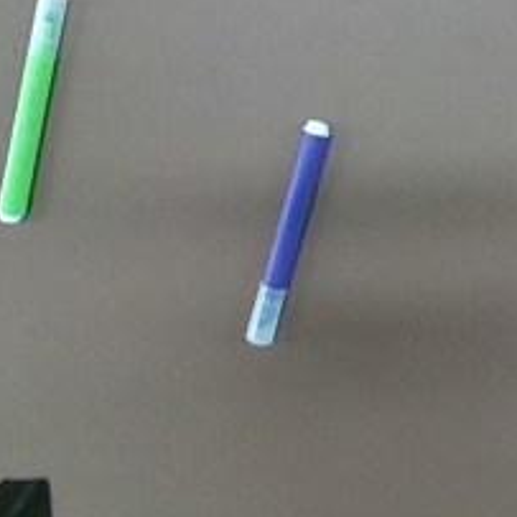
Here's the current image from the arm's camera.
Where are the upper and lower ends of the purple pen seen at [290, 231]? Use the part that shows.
[322, 120] and [257, 345]

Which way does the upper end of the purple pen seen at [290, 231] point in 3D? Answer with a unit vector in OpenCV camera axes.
x=0.25, y=-0.91, z=-0.33

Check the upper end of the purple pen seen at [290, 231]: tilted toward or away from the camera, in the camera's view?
toward

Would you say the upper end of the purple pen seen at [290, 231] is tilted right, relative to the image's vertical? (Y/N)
Y

